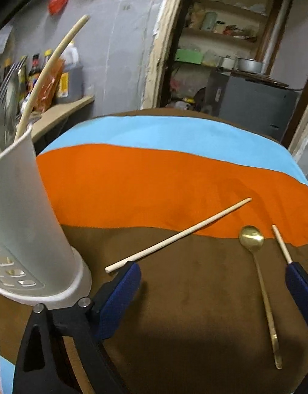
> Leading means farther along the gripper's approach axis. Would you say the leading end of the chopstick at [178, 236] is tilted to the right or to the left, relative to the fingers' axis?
To the right
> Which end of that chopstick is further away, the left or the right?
The right end
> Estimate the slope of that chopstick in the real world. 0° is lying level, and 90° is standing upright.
0°
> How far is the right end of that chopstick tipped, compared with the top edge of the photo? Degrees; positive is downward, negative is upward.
-26
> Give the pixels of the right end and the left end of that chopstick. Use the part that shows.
[251, 199] and [105, 271]
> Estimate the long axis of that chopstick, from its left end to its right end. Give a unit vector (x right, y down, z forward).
[0.88, -0.30, 0.37]
